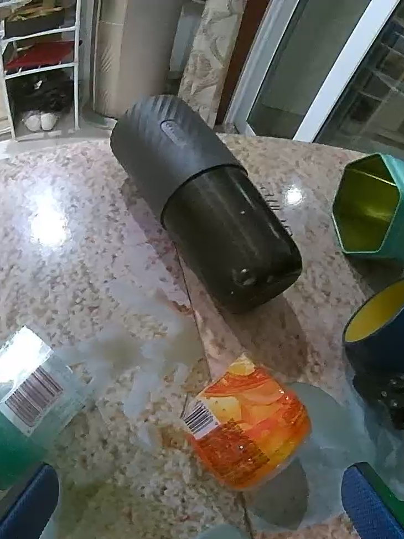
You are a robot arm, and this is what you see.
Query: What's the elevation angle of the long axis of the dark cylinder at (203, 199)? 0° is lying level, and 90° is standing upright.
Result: 7°
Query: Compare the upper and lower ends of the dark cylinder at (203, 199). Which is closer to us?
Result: the lower end
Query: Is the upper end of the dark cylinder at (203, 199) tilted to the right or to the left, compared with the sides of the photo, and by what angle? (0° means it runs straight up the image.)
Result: to the left by 34°
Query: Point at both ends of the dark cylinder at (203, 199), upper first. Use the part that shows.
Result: (134, 105) and (267, 300)
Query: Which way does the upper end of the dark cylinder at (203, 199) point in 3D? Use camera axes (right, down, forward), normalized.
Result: x=-0.49, y=-0.83, z=0.25
